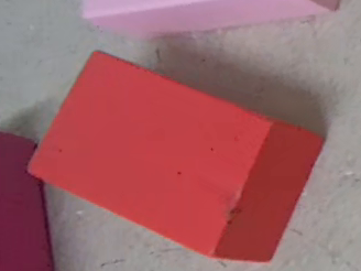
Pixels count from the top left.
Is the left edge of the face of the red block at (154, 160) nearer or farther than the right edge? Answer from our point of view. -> Farther.
